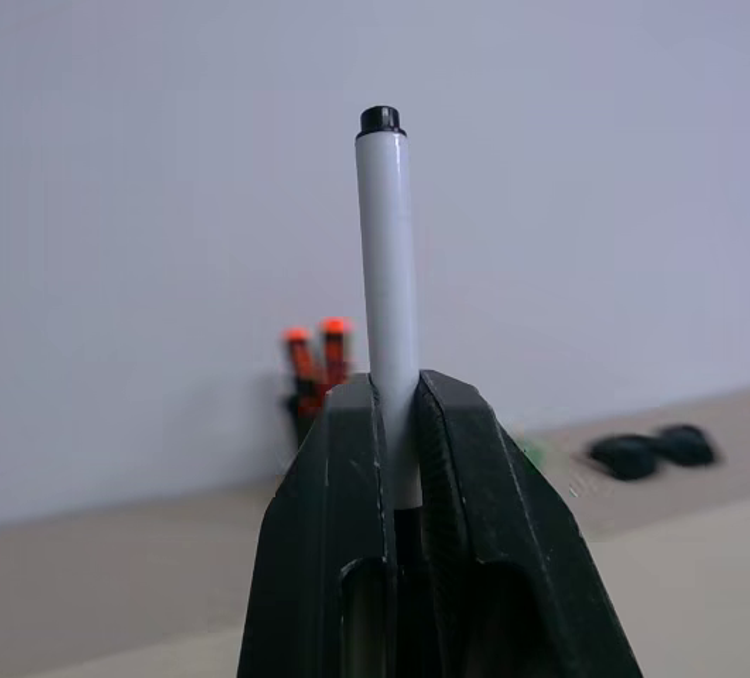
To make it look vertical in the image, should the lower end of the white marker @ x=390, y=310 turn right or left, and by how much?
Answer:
Turn it left by 3 degrees.
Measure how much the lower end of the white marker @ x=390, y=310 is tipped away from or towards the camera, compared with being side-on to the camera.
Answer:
Towards by 8 degrees.
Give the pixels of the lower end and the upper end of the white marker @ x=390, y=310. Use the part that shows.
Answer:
x=401, y=509 and x=378, y=106
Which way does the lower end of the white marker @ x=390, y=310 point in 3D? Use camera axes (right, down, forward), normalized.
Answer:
(0.05, 1.00, -0.08)
